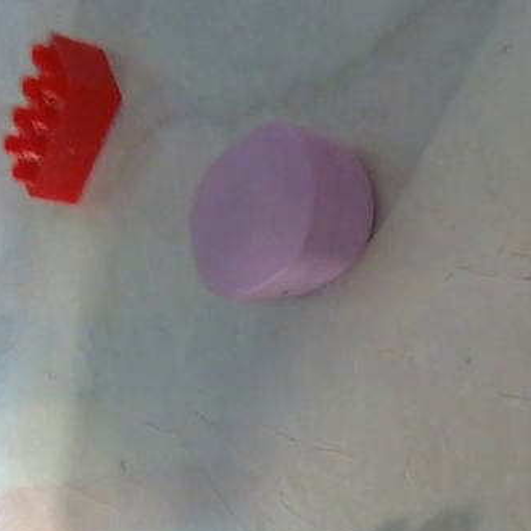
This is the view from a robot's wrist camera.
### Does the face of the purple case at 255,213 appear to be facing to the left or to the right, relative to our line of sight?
Left.

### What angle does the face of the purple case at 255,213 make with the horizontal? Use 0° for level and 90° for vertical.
3°.

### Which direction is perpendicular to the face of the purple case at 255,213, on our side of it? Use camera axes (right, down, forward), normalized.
x=-0.81, y=-0.04, z=-0.59

